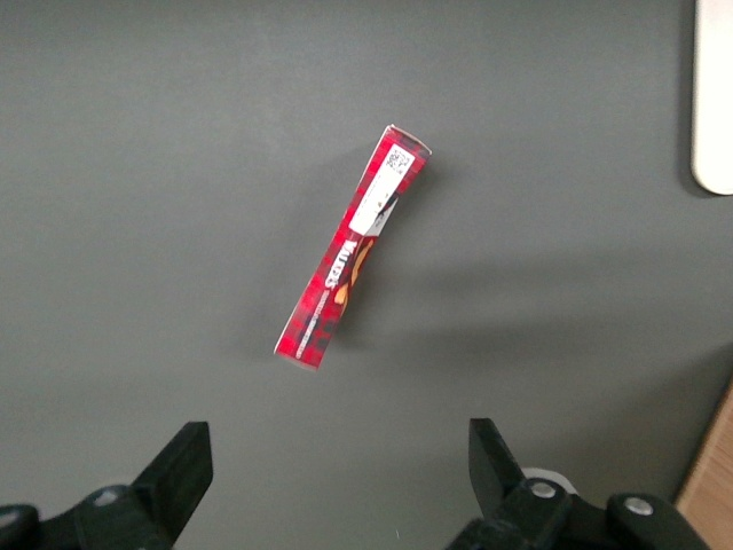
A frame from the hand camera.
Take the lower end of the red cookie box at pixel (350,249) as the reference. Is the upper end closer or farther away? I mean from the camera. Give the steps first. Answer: Ends: upper (410,134); lower (292,361)
Axis, lower to upper (right, down, forward): [0.46, -0.85, -0.26]
Result: closer
